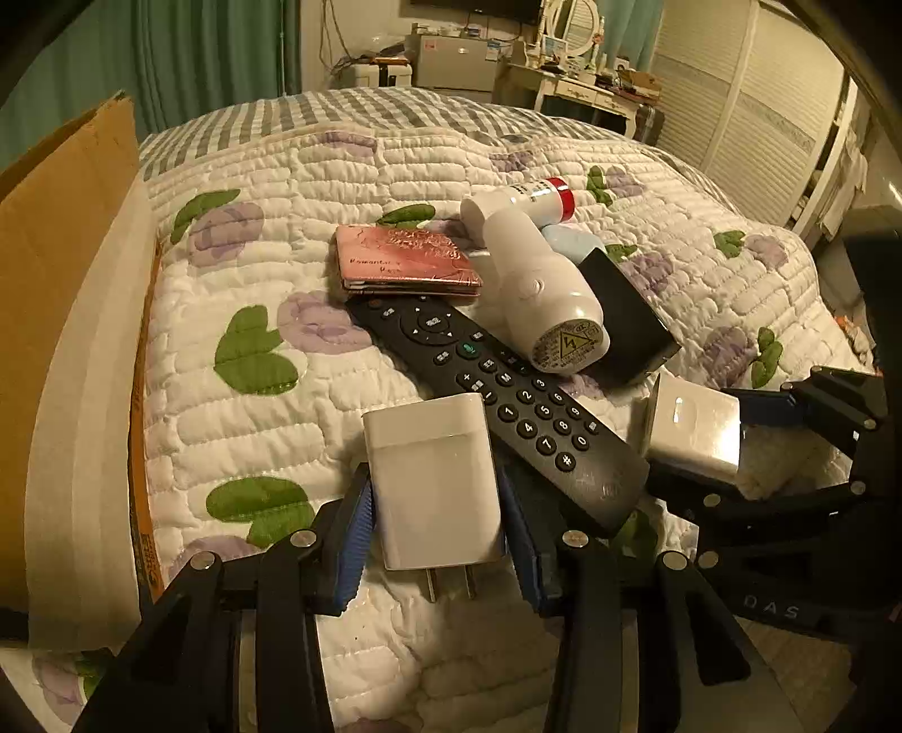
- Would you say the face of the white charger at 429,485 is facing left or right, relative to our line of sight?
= left
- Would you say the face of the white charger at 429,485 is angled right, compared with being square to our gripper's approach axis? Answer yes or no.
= no
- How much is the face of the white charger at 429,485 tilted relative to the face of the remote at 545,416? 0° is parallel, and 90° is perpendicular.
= 27 deg
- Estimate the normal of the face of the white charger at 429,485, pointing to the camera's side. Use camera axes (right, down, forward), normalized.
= [-0.15, -0.27, -0.95]
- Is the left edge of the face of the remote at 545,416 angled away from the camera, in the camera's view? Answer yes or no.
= no
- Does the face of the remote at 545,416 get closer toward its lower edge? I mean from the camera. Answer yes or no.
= yes
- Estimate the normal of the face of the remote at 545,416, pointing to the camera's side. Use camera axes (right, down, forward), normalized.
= [0.11, -0.62, -0.78]
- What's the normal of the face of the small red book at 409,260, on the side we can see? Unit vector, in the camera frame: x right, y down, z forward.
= [0.27, -0.71, -0.65]
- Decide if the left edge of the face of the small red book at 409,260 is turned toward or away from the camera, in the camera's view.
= toward the camera
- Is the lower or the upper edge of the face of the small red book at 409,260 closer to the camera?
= the lower edge
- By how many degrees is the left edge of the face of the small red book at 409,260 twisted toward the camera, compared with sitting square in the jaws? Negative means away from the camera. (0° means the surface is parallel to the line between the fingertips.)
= 13
